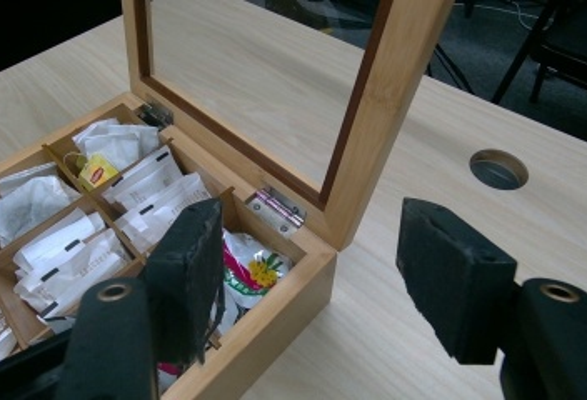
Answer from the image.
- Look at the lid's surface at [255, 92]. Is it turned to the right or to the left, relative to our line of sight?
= to the left
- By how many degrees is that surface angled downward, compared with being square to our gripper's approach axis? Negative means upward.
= 3
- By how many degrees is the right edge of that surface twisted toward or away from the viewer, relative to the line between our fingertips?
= toward the viewer by 40 degrees
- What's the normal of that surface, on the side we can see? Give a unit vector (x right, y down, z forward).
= [-0.61, 0.27, -0.75]
